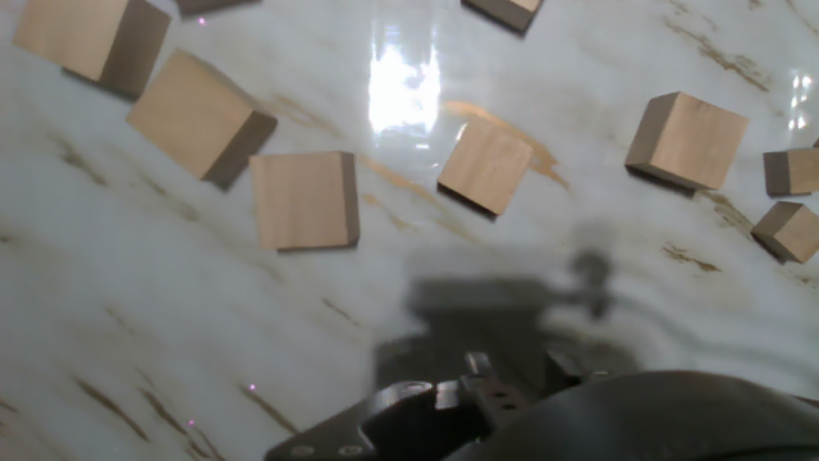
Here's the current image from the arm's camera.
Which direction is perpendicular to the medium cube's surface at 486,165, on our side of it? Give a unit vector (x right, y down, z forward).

[-0.05, 0.09, -1.00]

